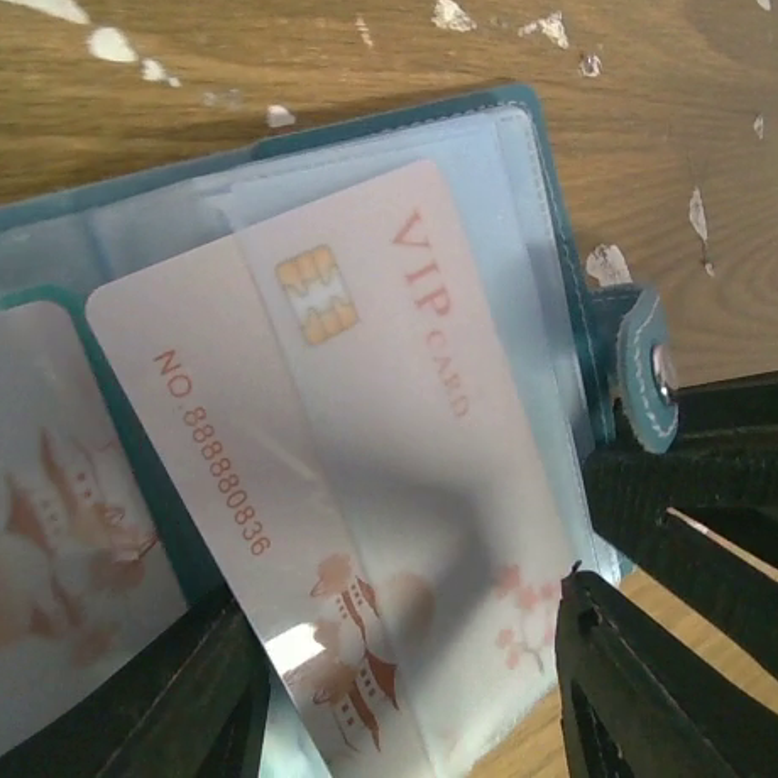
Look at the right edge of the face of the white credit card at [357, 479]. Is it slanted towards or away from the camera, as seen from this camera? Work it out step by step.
Normal (right, down, forward): [0.59, 0.03, -0.80]
Result: away from the camera

